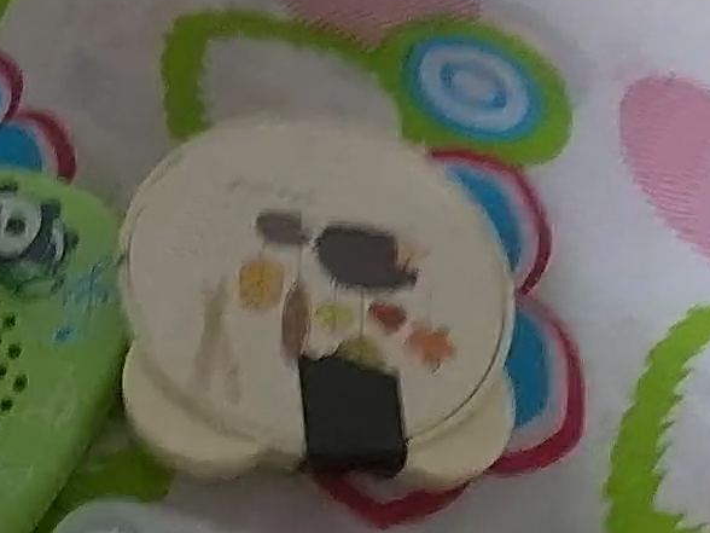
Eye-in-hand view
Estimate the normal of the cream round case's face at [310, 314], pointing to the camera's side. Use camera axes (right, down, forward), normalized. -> x=0.23, y=-0.51, z=-0.83
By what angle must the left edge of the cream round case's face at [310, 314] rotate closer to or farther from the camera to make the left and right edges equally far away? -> turn it farther from the camera by 11°
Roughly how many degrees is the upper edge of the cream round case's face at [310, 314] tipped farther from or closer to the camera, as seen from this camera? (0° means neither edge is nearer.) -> farther by 27°
